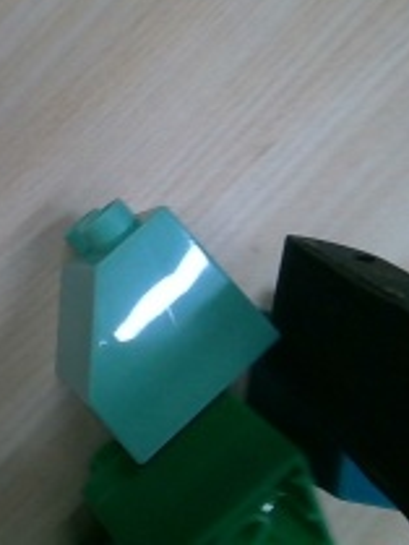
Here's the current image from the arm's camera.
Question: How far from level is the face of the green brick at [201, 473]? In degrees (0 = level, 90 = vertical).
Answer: 38°

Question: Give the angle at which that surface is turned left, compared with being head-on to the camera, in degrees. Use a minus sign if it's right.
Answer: 8

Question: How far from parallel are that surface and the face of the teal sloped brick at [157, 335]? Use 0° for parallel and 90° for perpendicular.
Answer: 37°

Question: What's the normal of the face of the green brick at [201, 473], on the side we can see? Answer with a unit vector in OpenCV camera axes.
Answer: x=-0.13, y=-0.37, z=-0.92

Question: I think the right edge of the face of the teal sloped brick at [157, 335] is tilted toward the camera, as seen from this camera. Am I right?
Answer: No

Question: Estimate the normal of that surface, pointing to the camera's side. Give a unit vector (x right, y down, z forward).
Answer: x=0.38, y=0.00, z=-0.92

